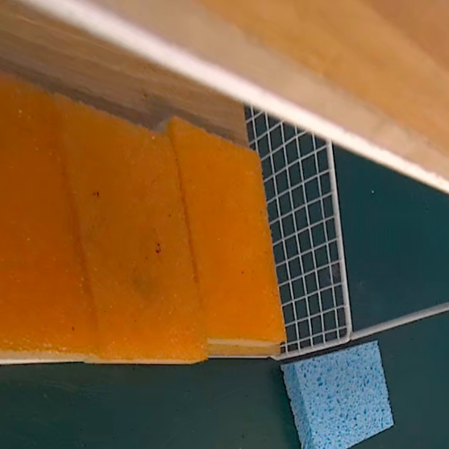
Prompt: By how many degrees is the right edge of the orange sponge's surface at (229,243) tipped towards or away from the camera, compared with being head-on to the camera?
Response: away from the camera by 42 degrees

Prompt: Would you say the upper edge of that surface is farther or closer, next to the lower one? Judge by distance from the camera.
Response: farther

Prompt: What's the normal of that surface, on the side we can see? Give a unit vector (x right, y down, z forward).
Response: [0.64, -0.29, -0.71]

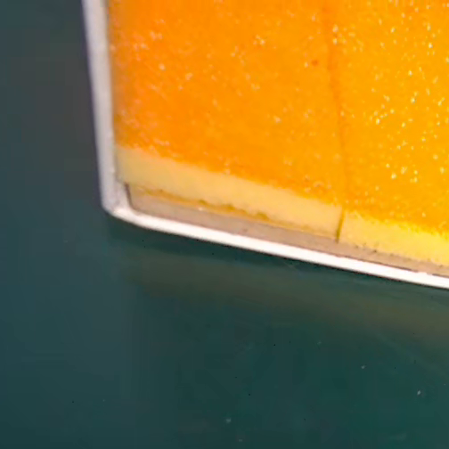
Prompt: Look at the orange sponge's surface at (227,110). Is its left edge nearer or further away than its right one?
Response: nearer

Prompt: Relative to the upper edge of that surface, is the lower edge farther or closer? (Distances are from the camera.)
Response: closer

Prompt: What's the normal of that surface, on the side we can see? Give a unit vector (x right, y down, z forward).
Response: [0.12, -0.60, -0.79]

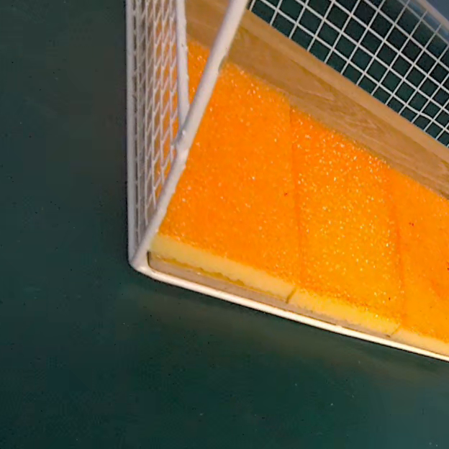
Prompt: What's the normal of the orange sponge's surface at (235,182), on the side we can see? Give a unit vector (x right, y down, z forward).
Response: [0.36, -0.56, -0.75]

